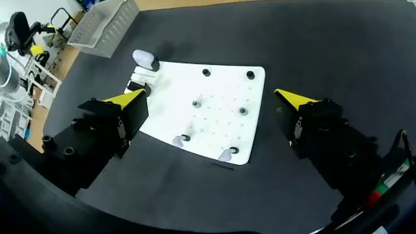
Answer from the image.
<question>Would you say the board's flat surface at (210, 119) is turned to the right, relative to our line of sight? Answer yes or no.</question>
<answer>No</answer>
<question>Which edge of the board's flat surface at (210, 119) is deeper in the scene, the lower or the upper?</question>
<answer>Upper</answer>
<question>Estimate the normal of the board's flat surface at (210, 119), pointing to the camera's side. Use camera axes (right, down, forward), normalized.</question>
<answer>x=-0.39, y=-0.24, z=-0.89</answer>
